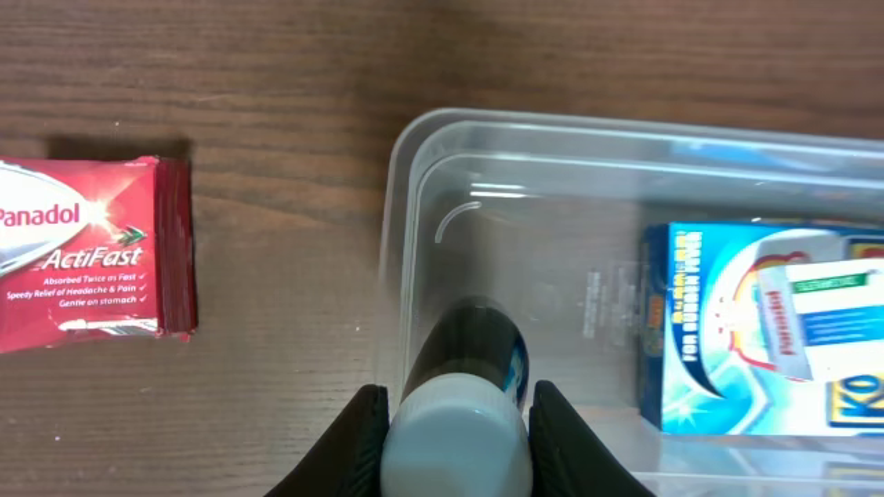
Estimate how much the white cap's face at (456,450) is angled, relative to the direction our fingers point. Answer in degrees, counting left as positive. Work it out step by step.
Normal (right, down, forward): [-0.03, -0.13, -0.99]
Fingers: [0.01, -0.44, 0.90]
Result: 1

